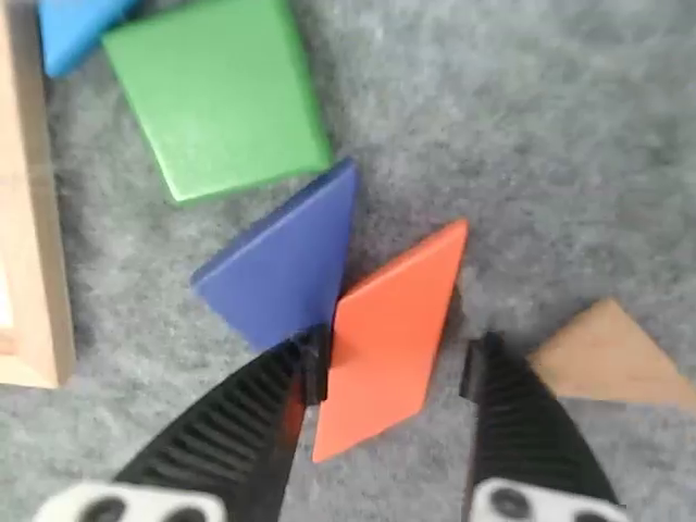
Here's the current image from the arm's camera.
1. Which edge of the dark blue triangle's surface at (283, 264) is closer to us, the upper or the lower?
The upper edge
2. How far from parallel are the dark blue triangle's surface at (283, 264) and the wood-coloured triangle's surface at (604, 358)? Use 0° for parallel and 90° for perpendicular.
6 deg
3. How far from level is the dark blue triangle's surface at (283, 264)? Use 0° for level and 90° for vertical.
5 deg
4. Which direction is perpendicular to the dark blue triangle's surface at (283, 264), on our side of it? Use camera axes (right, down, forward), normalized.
[0.02, 0.51, -0.86]
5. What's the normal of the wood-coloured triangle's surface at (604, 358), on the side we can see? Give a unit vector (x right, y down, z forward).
[-0.02, 0.42, -0.91]
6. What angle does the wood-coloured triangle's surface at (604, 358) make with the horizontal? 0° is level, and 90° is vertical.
2 deg
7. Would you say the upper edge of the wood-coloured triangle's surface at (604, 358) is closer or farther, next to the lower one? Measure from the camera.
Closer
